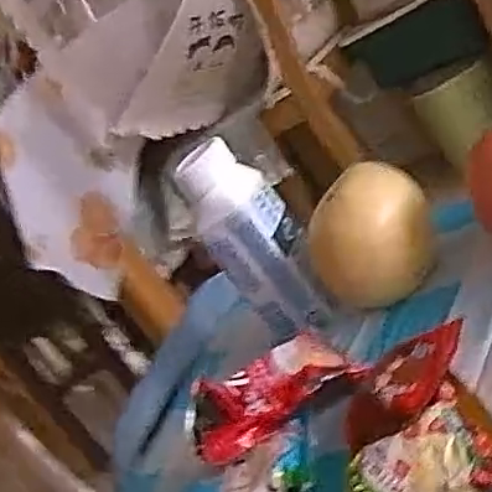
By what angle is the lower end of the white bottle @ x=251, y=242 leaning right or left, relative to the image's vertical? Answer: Right by 30°
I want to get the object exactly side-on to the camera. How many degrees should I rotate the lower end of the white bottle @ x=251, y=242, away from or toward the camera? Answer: Turn it toward the camera by 12°
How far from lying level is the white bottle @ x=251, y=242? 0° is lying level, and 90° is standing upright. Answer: 82°
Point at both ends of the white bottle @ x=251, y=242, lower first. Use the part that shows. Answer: x=309, y=337 and x=199, y=145
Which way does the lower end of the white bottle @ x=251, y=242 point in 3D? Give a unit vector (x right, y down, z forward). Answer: [0.53, 0.82, 0.21]
